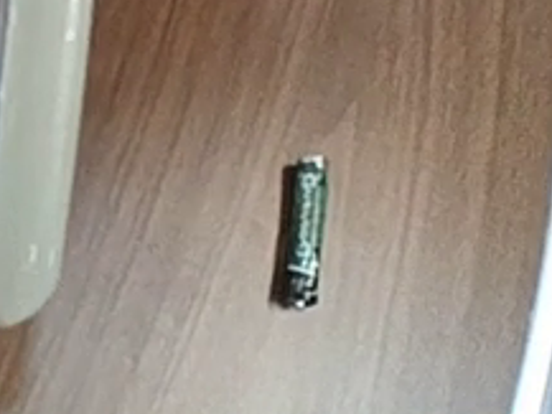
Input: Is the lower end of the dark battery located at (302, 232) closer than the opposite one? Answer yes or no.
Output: yes
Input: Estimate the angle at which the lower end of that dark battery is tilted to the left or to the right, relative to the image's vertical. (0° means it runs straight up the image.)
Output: 4° left
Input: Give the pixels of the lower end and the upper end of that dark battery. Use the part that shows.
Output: (295, 309) and (307, 155)
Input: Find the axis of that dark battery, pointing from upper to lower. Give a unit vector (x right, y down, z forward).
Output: [-0.07, 0.96, -0.29]
